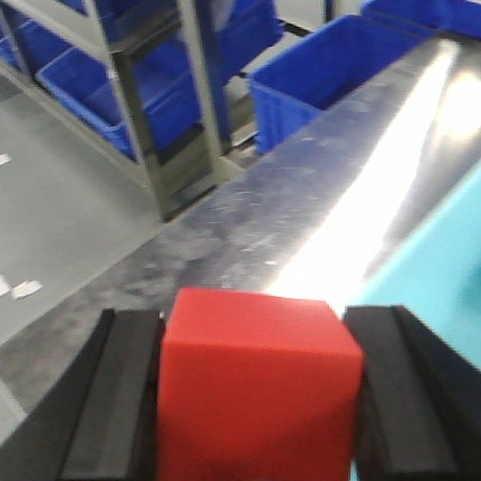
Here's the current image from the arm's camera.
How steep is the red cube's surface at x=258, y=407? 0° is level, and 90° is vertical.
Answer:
65°
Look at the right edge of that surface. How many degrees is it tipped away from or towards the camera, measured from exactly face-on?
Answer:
6° away from the camera
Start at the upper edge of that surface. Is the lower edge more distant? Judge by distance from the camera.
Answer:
Yes
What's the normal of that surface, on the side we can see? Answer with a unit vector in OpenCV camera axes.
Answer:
(0.06, 0.38, -0.92)
